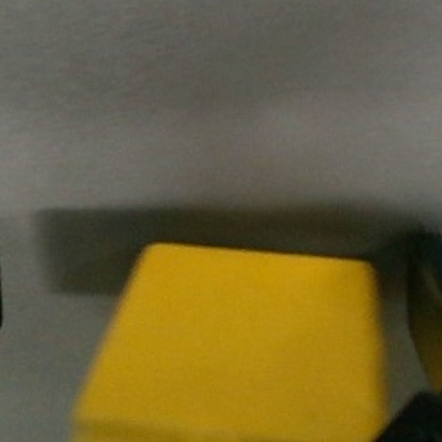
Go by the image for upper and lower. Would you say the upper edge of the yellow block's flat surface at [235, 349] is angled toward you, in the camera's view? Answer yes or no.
No
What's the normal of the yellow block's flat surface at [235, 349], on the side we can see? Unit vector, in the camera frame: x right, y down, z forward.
(0.00, -0.85, -0.52)
